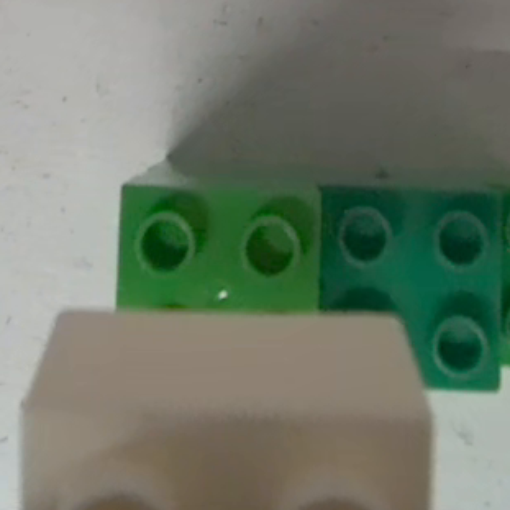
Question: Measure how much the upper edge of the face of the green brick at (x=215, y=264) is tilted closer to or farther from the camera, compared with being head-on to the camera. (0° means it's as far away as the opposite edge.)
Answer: Closer by 5°

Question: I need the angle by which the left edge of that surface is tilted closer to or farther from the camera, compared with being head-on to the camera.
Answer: Farther by 3°

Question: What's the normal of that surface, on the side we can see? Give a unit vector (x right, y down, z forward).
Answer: x=-0.02, y=0.09, z=-1.00

